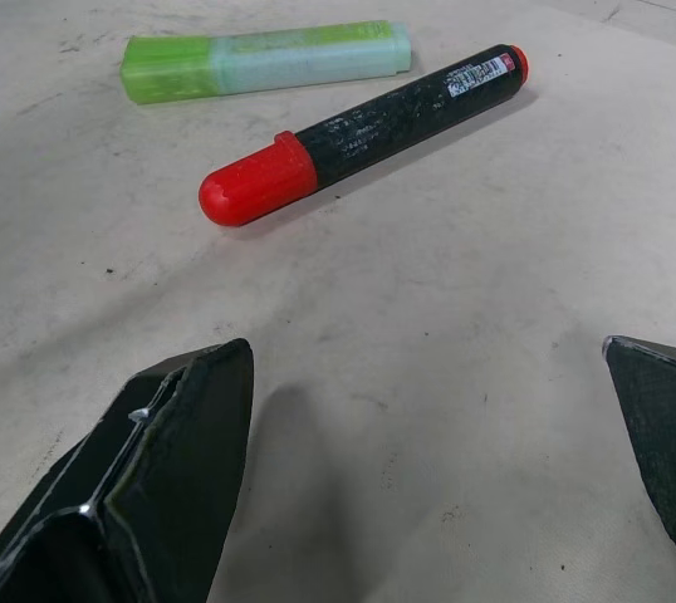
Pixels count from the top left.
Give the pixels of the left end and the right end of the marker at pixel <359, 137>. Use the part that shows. <204, 211> and <526, 59>
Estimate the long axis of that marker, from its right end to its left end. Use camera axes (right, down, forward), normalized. x=-0.82, y=0.50, z=-0.29
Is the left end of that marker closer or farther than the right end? Closer.
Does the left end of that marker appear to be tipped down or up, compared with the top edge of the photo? Down.
